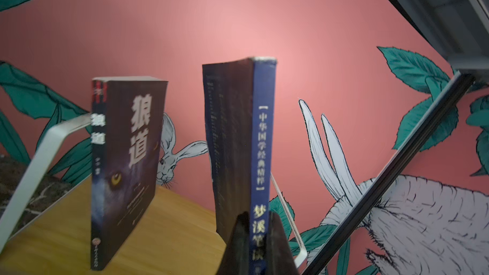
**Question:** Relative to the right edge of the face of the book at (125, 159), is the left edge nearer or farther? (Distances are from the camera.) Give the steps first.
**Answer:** Normal (right, down, forward): [0.98, 0.15, 0.09]
Result: nearer

